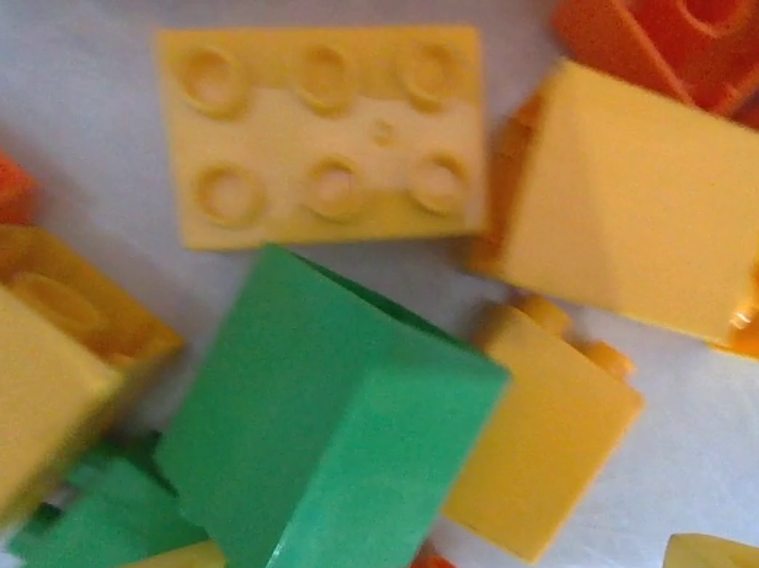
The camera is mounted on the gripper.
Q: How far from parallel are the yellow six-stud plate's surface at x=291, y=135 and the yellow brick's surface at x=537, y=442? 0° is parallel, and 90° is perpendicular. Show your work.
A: Normal (right, down, forward): (-0.01, 0.07, -1.00)
Other normal: (0.03, 0.04, -1.00)
Result: 3 degrees.
